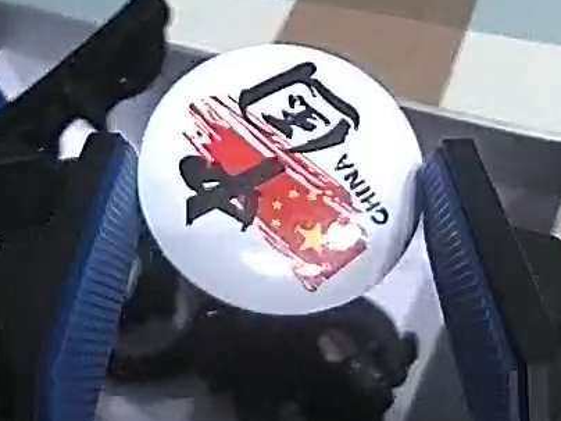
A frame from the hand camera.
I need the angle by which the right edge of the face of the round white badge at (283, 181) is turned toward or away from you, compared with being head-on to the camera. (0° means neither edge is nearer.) 6° away.
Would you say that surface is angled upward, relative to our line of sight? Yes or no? Yes.
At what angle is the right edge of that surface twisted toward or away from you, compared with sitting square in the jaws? 6° away.
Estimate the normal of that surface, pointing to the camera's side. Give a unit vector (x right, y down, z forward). [0.10, -0.27, -0.96]
